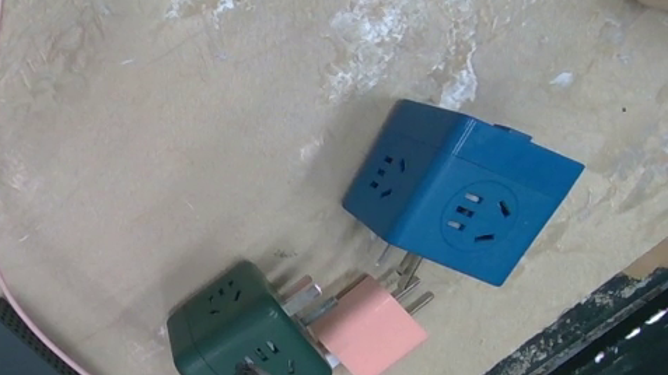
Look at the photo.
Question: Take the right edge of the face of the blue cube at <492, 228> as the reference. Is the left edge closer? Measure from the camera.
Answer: Yes.

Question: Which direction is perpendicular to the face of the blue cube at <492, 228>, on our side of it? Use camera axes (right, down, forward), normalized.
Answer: [0.33, 0.28, -0.90]

